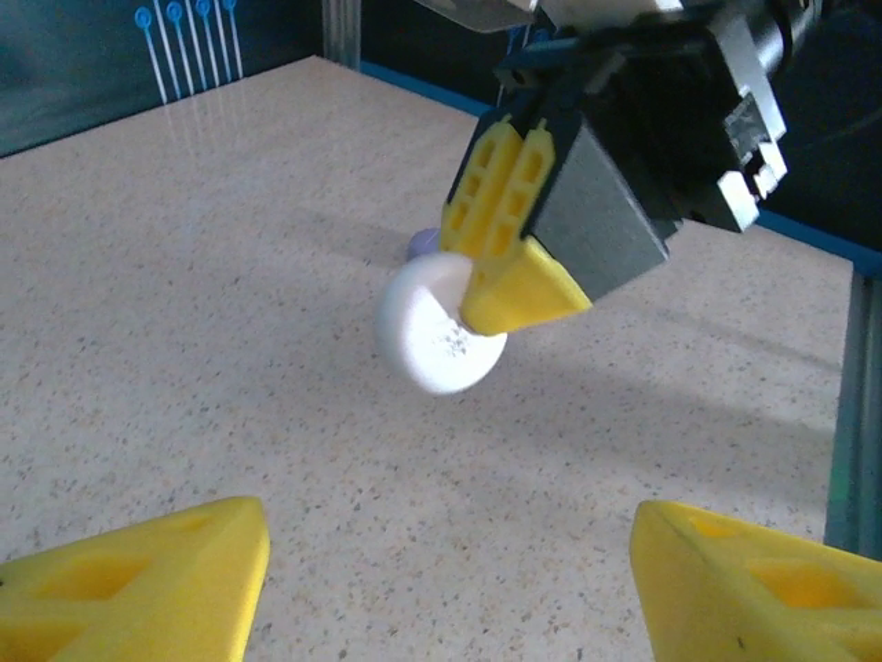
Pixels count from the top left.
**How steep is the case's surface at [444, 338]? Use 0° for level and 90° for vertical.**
60 degrees

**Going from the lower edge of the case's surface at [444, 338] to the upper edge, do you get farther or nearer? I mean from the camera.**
nearer

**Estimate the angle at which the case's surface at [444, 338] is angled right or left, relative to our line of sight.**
right by 27 degrees

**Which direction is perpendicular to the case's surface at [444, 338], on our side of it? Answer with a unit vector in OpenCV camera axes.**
(0.43, 0.23, -0.87)

